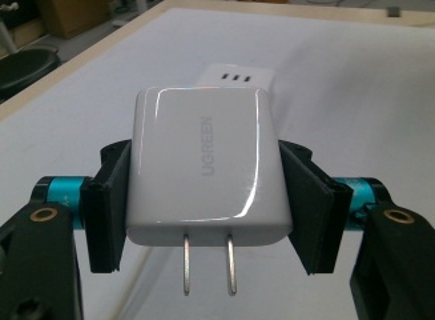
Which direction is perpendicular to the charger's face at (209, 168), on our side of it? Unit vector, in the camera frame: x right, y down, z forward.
x=0.08, y=-0.50, z=-0.86

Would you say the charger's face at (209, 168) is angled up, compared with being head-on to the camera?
Yes

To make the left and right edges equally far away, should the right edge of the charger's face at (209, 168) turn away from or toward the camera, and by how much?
Turn it toward the camera by 4 degrees

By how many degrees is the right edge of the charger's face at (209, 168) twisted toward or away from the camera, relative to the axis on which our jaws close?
Toward by 2 degrees

